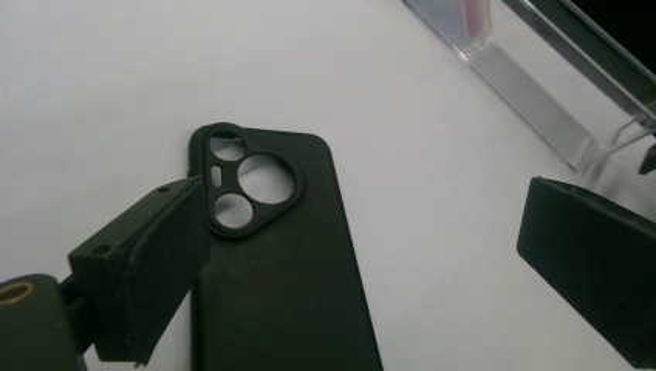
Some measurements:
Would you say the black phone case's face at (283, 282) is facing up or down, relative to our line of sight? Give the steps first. Normal (right, down, forward): [0.37, -0.47, -0.80]
Result: Up
